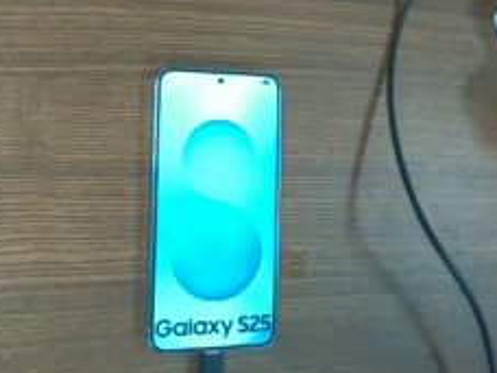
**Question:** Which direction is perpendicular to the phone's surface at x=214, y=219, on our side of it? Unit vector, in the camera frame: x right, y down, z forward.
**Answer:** (0.36, 0.05, -0.93)

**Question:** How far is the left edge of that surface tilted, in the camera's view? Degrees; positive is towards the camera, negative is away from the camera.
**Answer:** 19

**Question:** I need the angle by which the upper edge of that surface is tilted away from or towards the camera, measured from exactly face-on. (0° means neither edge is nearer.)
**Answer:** 6° towards

